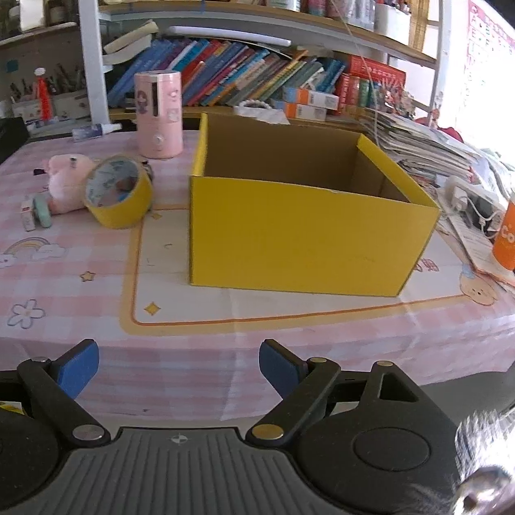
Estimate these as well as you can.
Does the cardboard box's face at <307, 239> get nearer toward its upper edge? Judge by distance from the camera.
yes
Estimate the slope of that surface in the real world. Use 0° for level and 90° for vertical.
90°
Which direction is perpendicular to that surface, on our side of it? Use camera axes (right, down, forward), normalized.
(0.05, 0.65, -0.76)
